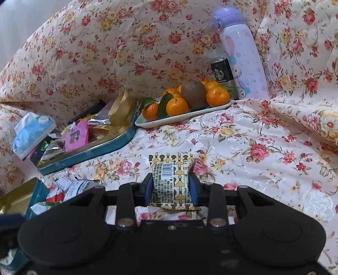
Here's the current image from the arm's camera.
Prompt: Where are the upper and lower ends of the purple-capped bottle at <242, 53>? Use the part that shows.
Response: <223, 7> and <255, 101>

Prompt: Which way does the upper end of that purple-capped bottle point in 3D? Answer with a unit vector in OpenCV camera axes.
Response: [-0.31, -0.91, -0.27]

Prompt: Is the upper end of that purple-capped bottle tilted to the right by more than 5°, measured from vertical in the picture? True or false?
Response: false

